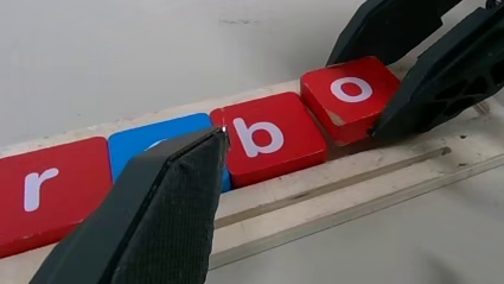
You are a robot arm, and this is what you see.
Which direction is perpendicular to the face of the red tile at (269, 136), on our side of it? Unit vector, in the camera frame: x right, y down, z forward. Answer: [-0.07, -0.69, -0.73]
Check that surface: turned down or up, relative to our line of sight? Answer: Up.
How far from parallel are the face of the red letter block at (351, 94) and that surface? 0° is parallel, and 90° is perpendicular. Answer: 1 degree.
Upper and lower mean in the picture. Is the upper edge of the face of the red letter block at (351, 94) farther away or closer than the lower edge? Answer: Farther away.
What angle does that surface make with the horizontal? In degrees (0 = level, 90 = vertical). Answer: 2 degrees.
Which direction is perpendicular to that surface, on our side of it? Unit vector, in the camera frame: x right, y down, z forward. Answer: [-0.08, -0.68, -0.73]
